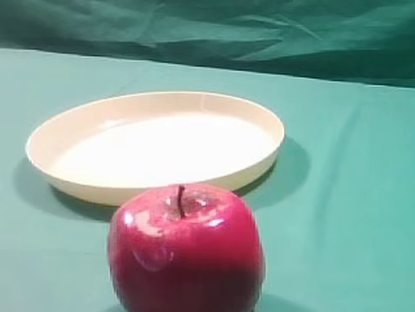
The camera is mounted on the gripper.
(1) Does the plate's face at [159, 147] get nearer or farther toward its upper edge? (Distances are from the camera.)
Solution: Farther.
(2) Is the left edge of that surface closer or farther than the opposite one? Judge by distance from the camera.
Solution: Farther.
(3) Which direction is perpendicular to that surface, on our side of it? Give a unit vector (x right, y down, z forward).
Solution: (-0.11, -0.90, -0.43)
